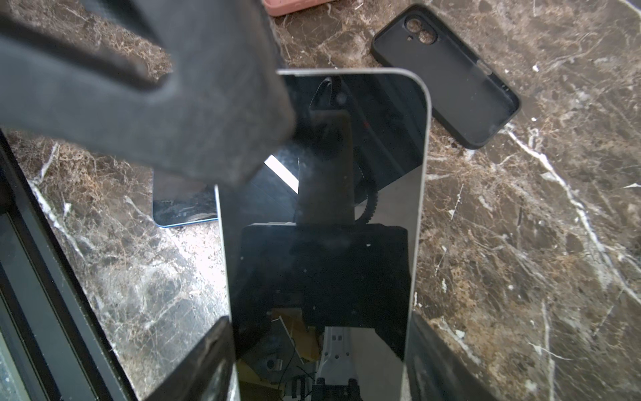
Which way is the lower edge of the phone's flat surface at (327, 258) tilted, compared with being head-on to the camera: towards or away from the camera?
away
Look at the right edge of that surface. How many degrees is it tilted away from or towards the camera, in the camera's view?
away by 1°
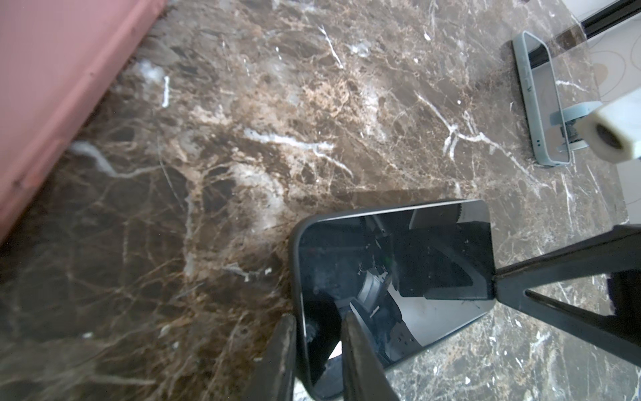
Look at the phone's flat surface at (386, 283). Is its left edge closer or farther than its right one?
closer
